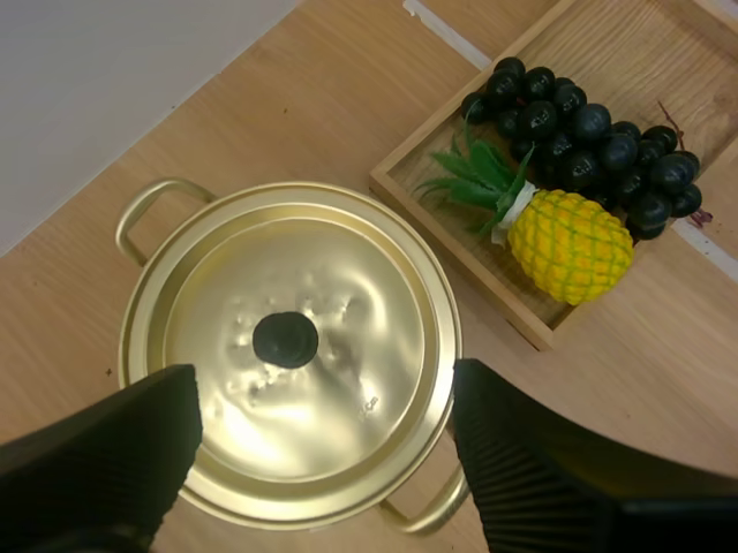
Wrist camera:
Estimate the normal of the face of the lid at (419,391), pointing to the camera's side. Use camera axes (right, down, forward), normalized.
[-0.05, -0.21, -0.98]
